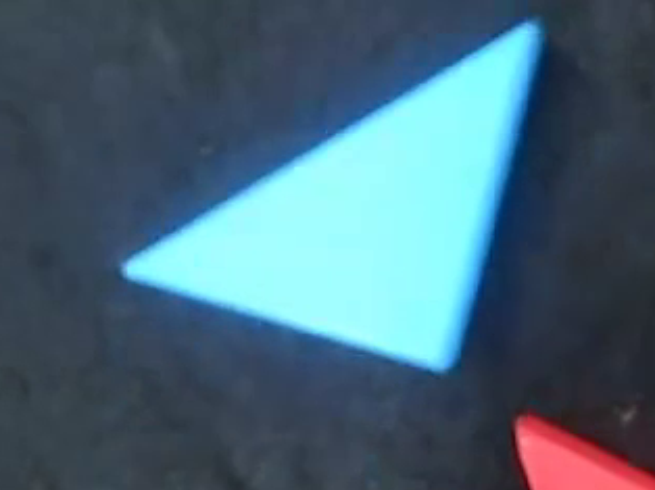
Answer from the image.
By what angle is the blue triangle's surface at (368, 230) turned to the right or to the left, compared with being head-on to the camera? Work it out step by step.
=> Normal (right, down, forward): [-0.25, 0.11, -0.96]
Result: 12 degrees left.
